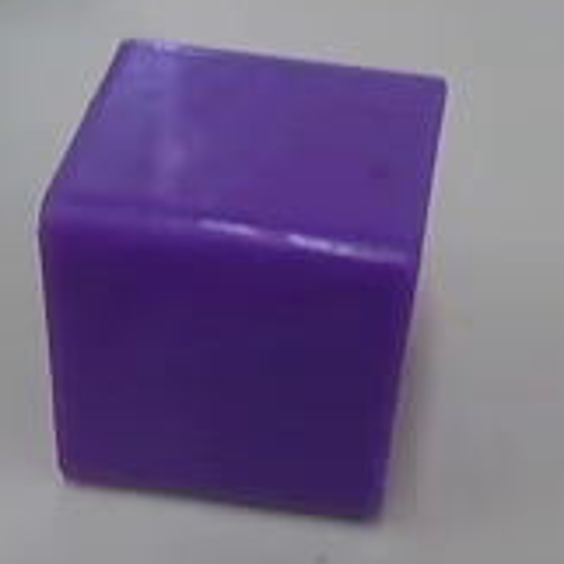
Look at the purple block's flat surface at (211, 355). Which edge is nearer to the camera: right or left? Right
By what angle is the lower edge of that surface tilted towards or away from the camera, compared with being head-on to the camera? Away by 39°
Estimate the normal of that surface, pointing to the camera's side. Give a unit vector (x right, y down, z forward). [-0.14, 0.58, -0.81]
